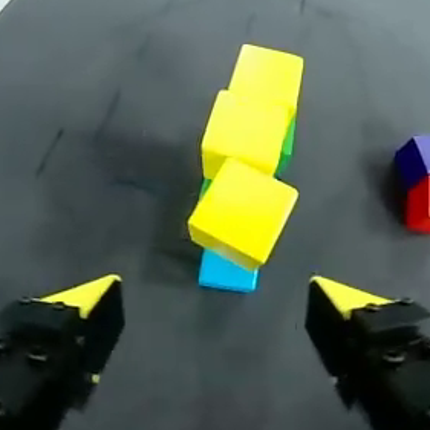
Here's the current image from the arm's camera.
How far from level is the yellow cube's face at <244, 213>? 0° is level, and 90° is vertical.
1 deg
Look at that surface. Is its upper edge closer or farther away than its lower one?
farther away
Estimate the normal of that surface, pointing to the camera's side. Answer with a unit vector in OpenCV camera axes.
(0.02, -0.29, -0.96)
